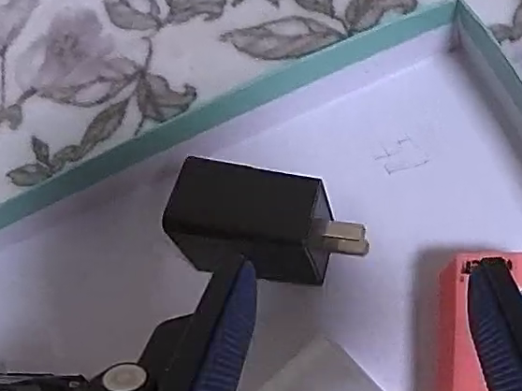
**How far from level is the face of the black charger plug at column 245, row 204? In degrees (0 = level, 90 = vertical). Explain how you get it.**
Normal (right, down, forward): [-0.27, -0.35, -0.90]
Up: [-0.34, -0.35, -0.87]
Result: 4°

